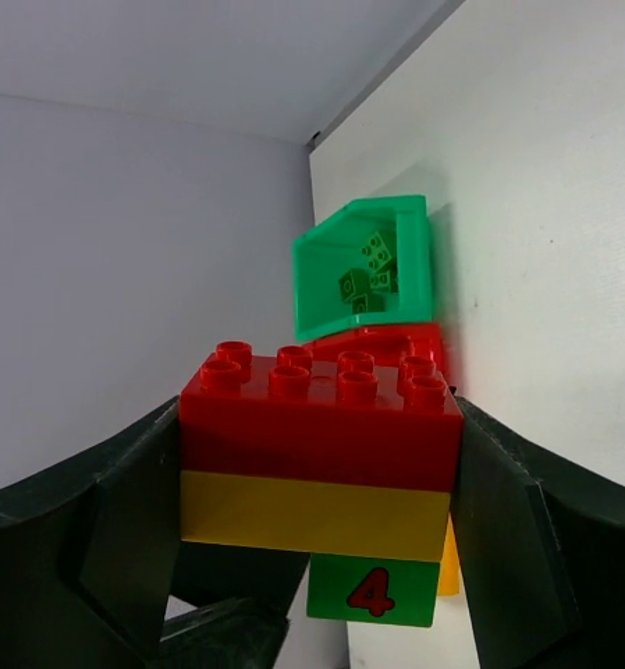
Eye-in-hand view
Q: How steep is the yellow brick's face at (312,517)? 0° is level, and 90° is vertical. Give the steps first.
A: Normal (right, down, forward): x=-0.10, y=0.21, z=-0.97
Up: x=-0.89, y=0.00, z=-0.46
Result: 58 degrees
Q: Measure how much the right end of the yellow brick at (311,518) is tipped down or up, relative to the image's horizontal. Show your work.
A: Ends: right (448,532); left (176,503)
Result: down by 6 degrees
